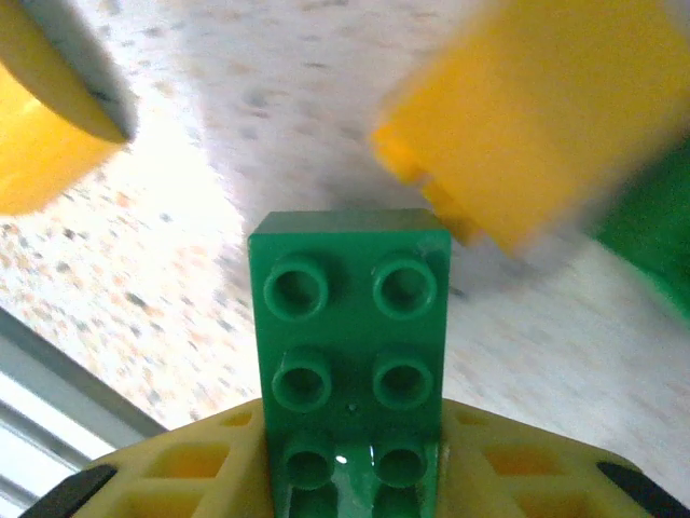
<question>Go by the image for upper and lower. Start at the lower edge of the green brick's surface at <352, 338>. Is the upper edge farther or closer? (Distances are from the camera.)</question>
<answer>Closer.</answer>
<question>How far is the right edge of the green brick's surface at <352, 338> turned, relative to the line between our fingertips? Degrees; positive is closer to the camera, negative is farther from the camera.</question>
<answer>0</answer>
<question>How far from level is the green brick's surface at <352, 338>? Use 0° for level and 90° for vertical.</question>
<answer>9 deg.</answer>
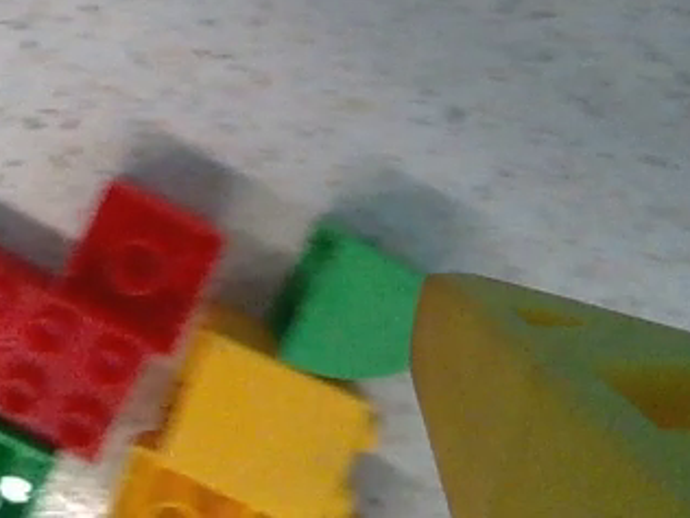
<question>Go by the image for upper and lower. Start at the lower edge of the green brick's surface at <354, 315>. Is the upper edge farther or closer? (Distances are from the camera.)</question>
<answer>Closer.</answer>
